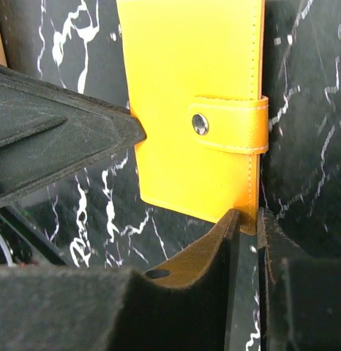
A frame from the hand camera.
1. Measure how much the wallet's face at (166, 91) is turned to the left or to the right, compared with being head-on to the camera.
To the left by 48°
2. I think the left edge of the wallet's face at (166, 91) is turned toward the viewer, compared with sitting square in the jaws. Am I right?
No
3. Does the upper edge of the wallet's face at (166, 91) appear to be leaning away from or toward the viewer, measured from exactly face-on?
Toward the viewer
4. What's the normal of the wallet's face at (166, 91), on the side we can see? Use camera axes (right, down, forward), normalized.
x=-0.72, y=0.34, z=-0.61
